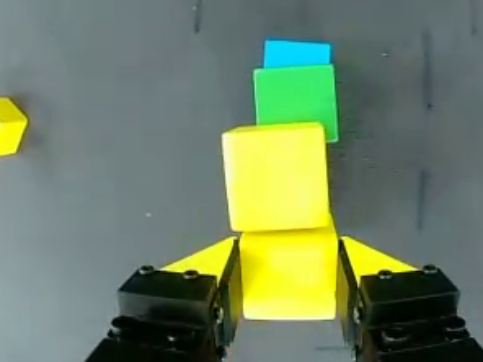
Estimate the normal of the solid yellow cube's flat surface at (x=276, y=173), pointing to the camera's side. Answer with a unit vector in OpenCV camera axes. (-0.17, 0.21, -0.96)
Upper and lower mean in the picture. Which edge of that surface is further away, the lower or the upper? lower
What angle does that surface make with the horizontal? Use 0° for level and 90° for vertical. 1 degree
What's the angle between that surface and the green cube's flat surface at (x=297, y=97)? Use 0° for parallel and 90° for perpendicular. 1 degree
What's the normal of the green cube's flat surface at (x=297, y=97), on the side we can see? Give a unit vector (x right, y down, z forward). (-0.16, 0.23, -0.96)
